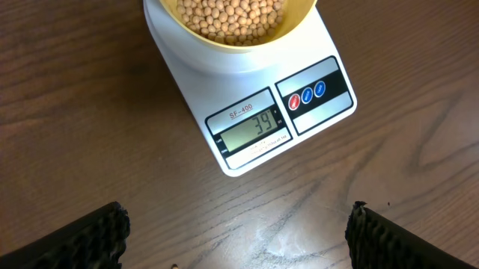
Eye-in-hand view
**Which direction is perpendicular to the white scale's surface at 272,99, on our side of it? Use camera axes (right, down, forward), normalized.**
x=0.18, y=0.07, z=-0.98

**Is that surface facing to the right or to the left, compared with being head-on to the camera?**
To the right

